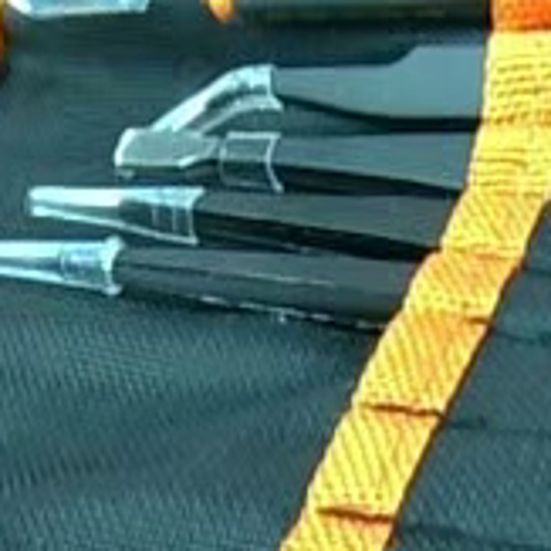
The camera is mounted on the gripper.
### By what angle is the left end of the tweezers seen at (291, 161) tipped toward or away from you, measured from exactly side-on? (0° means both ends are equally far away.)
21 deg away from me

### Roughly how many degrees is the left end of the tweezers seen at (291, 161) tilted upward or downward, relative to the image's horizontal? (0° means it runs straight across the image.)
2 deg upward

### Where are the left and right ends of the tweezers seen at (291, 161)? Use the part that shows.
(116, 154) and (468, 168)

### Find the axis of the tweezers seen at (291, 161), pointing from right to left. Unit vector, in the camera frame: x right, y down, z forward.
x=-0.93, y=-0.07, z=0.35

